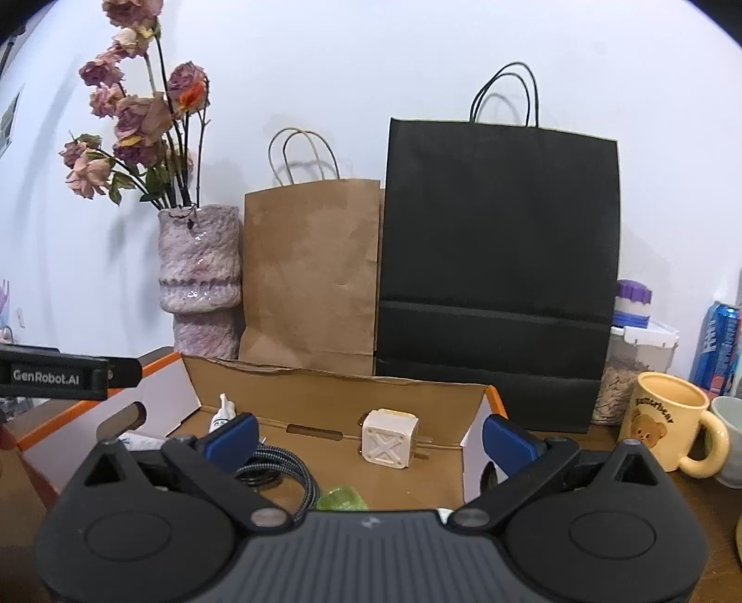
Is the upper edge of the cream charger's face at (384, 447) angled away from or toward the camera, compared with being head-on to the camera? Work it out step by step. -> Normal (right, down, forward): (-0.33, 0.18, -0.93)
Result: Toward.
